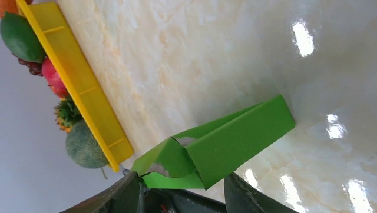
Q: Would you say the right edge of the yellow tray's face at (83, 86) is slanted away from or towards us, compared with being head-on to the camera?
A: away
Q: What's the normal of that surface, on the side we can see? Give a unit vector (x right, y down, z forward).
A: x=0.66, y=-0.11, z=-0.74
